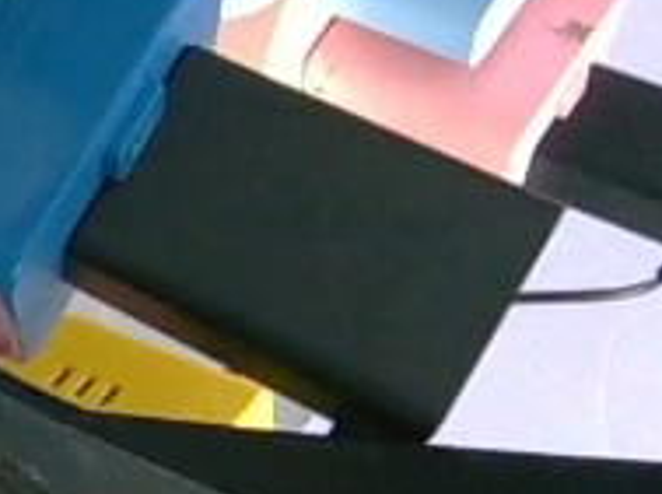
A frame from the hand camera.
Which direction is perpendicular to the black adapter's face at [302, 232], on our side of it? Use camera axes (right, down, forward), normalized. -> [0.06, -0.27, -0.96]
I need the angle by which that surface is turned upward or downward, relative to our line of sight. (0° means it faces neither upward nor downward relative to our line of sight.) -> Upward by 16°
